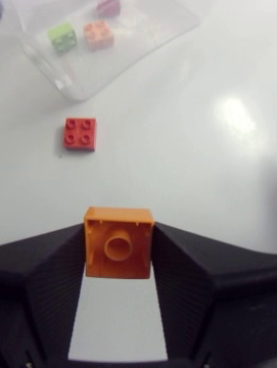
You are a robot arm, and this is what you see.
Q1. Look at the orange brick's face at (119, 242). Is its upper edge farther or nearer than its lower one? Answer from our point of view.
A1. nearer

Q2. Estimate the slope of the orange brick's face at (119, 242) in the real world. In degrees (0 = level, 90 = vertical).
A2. 14°

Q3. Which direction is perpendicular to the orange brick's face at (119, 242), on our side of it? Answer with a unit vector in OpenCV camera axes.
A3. x=0.07, y=0.17, z=-0.98

